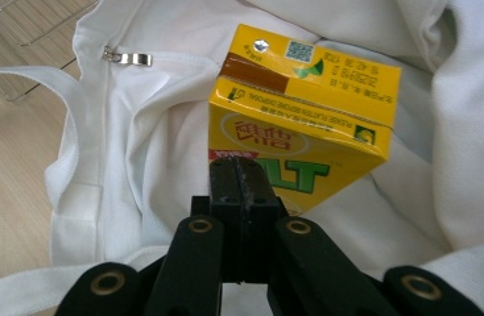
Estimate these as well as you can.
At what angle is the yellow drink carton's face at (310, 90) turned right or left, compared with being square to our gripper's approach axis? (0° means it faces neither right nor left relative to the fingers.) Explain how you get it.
Normal (right, down, forward): [0.06, -0.34, -0.94]
Fingers: [-0.13, -0.31, 0.94]
Result: 5 degrees left
